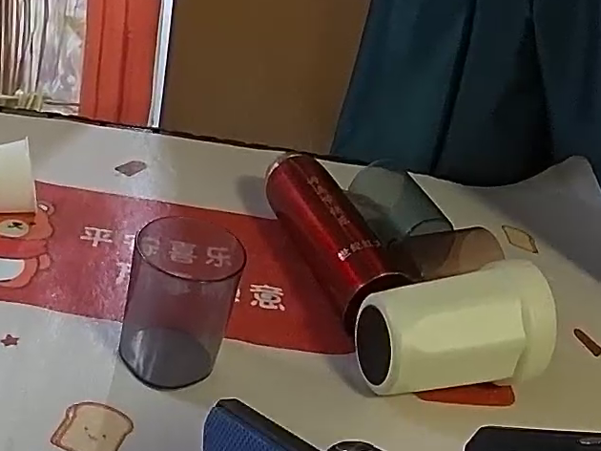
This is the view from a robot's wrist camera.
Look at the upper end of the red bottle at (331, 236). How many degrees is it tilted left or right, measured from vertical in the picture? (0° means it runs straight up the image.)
33° left
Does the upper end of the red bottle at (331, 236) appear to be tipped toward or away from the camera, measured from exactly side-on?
away
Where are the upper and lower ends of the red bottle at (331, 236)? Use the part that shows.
(279, 158) and (379, 316)
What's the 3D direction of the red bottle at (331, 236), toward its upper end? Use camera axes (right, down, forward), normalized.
[-0.35, -0.56, 0.75]
